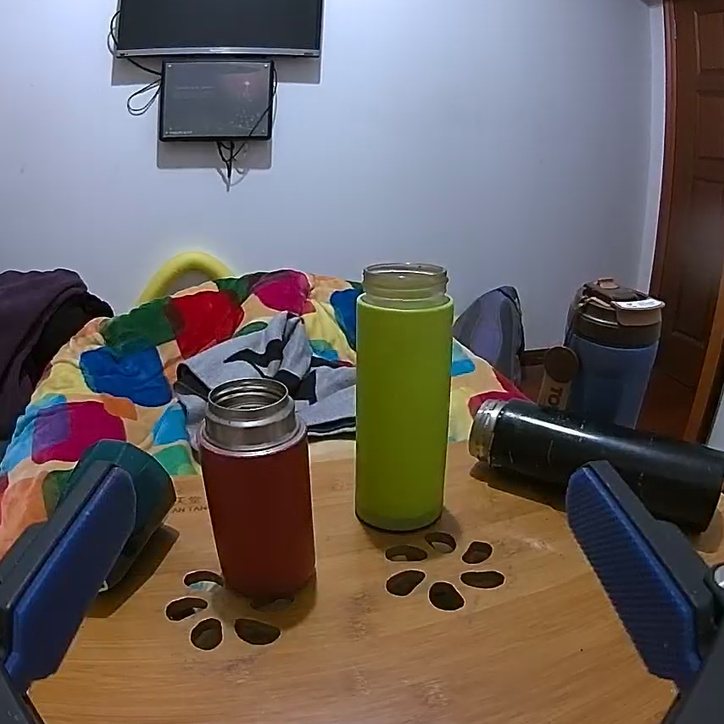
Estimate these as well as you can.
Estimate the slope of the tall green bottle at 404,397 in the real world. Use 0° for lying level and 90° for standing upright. 88 degrees.
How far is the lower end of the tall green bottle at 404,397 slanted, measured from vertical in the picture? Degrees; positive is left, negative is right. 2
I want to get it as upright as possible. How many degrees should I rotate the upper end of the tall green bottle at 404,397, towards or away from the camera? Turn it 2 degrees towards the camera.
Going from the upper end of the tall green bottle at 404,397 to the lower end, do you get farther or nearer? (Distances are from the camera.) Farther.
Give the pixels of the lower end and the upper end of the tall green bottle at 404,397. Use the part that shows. 398,530 and 407,263
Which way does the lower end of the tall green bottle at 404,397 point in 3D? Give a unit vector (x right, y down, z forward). [0.00, 0.95, 0.33]
